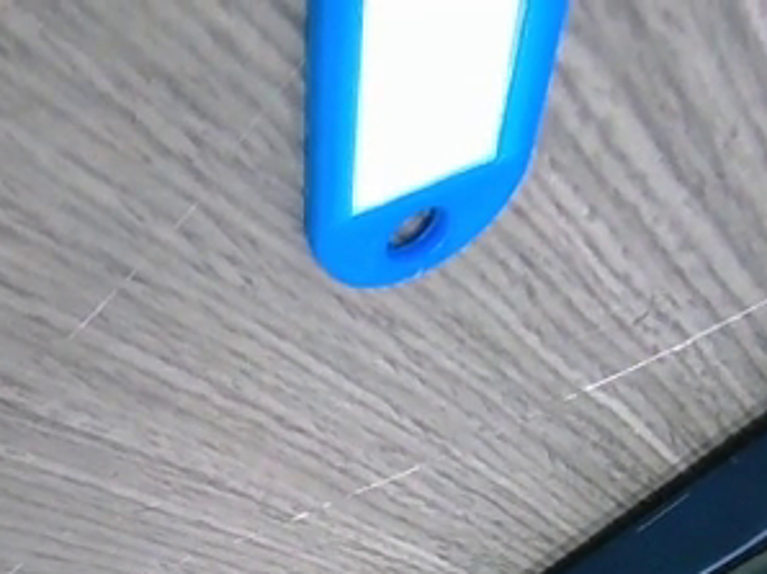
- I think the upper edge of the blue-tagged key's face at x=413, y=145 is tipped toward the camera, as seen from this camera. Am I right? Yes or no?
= yes
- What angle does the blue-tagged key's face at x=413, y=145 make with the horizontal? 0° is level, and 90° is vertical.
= 4 degrees
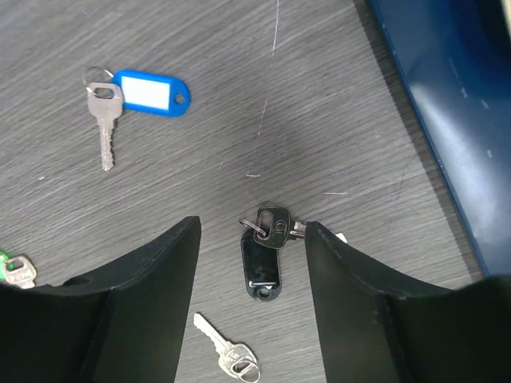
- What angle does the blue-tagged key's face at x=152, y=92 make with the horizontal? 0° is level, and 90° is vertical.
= 2 degrees
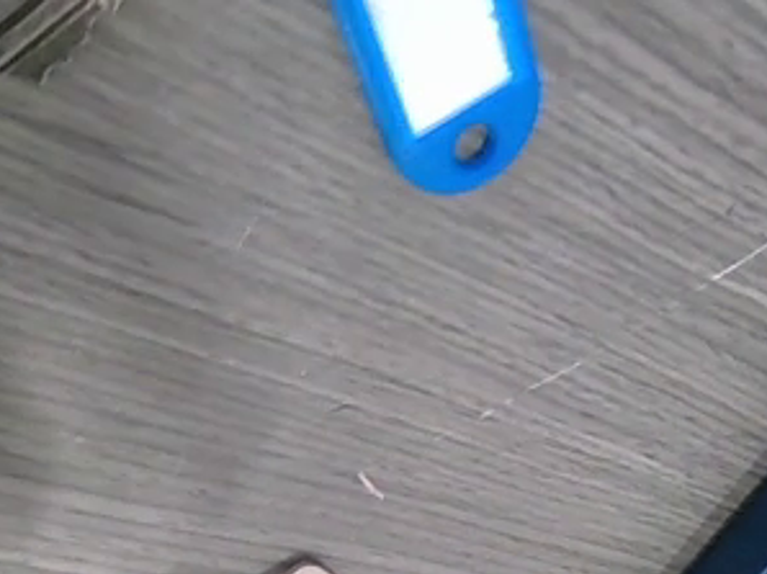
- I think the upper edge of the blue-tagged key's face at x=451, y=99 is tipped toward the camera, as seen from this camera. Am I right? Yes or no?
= yes
